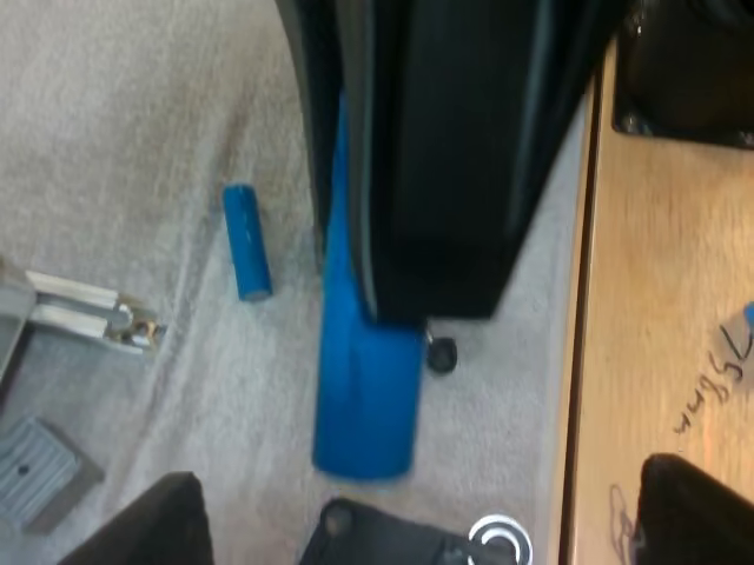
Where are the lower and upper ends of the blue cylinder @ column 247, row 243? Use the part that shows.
column 257, row 300 and column 236, row 184
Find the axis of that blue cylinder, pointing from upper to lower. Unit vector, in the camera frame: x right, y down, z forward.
[0.22, 0.91, -0.35]
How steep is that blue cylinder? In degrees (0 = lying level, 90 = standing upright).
0 deg
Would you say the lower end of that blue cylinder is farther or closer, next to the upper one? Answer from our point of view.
closer
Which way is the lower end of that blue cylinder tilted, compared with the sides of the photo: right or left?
right
